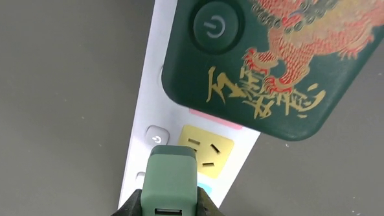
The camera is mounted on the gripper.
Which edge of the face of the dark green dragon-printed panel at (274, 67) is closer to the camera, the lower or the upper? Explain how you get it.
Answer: Normal (right, down, forward): [-0.16, 0.40, -0.90]
Result: Upper.
